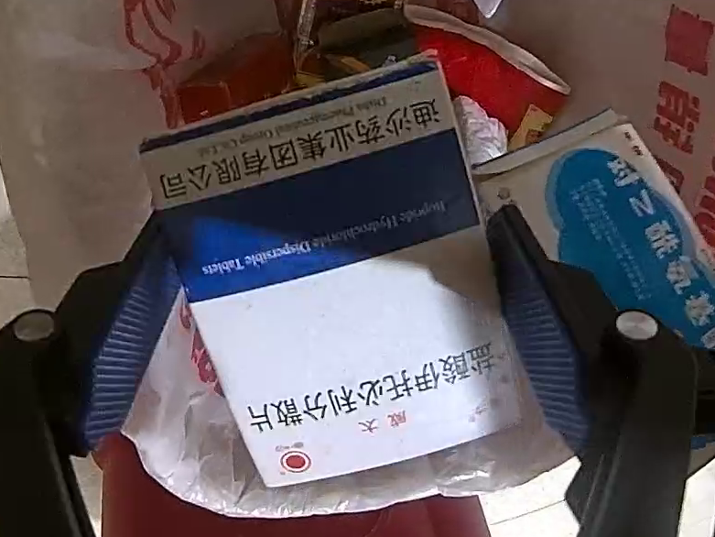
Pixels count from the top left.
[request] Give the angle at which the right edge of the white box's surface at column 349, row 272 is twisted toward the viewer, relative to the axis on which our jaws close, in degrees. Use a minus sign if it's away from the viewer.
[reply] -1
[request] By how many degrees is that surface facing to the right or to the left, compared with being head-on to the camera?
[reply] Right by 3°.
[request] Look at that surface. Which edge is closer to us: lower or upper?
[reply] Upper.
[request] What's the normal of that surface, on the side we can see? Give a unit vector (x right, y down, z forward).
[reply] [0.07, 0.29, -0.95]
